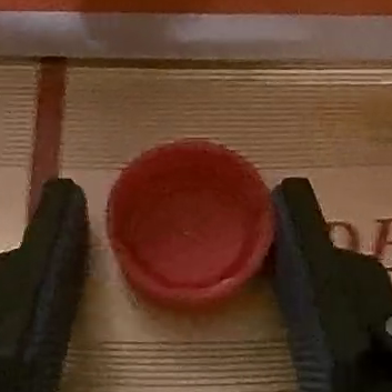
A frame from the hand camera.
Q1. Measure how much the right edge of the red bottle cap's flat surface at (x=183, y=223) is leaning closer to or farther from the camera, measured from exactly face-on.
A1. 5 degrees closer.

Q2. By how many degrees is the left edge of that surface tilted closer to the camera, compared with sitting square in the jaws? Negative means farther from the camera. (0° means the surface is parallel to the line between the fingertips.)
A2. -6

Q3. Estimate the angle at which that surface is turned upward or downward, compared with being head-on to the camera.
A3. 6 degrees up.

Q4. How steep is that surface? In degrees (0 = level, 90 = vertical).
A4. 13 degrees.

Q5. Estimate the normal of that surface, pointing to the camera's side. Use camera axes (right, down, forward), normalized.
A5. [-0.08, -0.14, -0.99]

